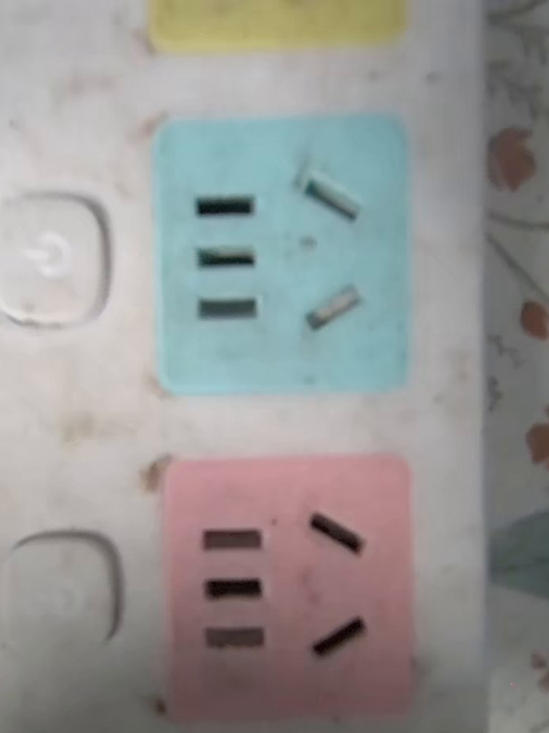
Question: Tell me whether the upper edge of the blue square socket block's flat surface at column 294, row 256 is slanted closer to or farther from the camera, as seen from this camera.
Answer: Farther from the camera.

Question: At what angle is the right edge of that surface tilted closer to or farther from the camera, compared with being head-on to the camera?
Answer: Farther from the camera by 7 degrees.

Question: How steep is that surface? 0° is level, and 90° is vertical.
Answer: 4 degrees.

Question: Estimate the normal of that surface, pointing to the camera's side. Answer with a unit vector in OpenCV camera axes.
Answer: (0.09, -0.13, -0.99)

